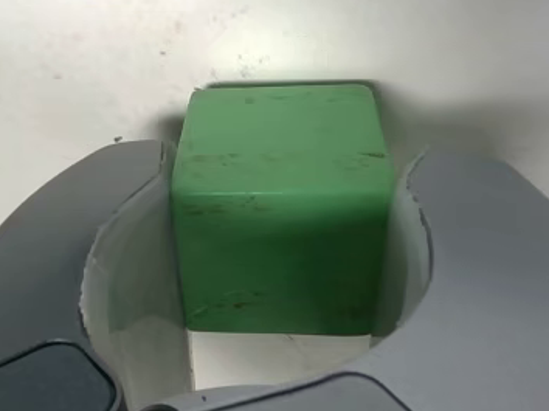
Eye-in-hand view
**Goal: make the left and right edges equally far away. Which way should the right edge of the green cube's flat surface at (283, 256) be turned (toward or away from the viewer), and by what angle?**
turn it toward the viewer by 3°

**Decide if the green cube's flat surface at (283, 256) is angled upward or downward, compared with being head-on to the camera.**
down

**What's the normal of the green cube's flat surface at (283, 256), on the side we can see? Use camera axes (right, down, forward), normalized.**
[0.04, 0.53, -0.85]

